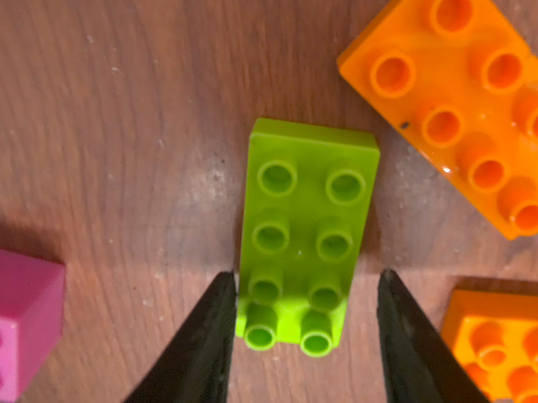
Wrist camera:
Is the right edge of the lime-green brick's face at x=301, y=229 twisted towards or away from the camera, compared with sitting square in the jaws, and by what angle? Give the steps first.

Normal (right, down, forward): (-0.10, 0.52, -0.85)
Line between the fingertips: (0.99, 0.02, -0.12)
Result: 1 deg away

